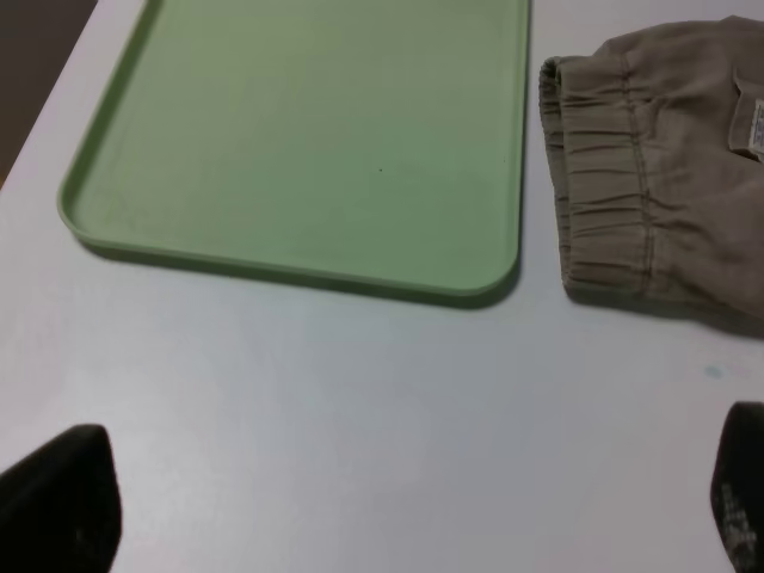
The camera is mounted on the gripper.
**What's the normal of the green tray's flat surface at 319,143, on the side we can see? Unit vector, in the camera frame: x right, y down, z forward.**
x=0.06, y=-0.53, z=-0.84

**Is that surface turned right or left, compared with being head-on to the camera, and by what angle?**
0 degrees

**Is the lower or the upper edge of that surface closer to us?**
lower

